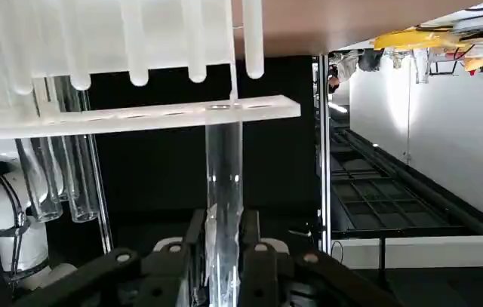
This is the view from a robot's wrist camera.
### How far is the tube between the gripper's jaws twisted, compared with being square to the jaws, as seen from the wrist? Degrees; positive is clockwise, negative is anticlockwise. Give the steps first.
Ends: upper (225, 121); lower (221, 306)
Axis, lower to upper (right, down, forward): [0.02, -1.00, -0.08]
Fingers: [0.02, -0.20, 0.98]
Result: 1

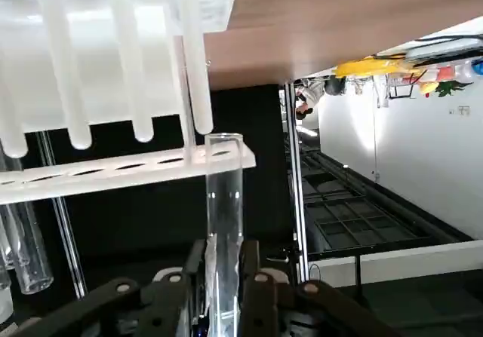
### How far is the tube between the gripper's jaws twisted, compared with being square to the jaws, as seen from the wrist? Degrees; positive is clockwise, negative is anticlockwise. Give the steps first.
Ends: upper (225, 133); lower (221, 336)
Axis, lower to upper (right, down, forward): [0.02, -0.99, -0.14]
Fingers: [0.02, -0.15, 0.99]
Result: 2

